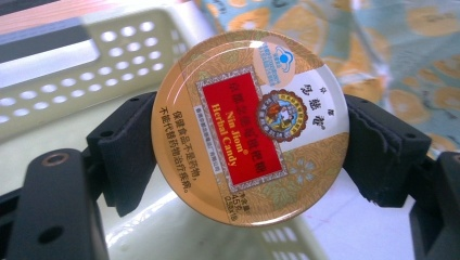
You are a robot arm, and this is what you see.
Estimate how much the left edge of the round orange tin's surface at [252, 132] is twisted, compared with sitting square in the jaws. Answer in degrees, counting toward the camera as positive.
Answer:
2
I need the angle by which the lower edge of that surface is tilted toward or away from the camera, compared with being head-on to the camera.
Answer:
4 degrees toward the camera.
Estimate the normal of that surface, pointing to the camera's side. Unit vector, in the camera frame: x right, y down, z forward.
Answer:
(0.04, -0.08, -1.00)
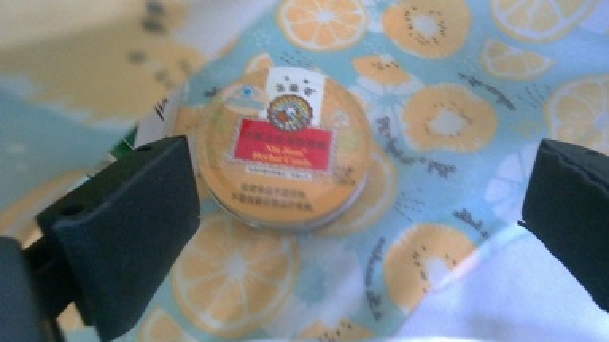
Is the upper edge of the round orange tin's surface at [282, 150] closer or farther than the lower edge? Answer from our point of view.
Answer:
Farther.
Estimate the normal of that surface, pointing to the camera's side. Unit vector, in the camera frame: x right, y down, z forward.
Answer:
(0.02, -0.35, -0.94)
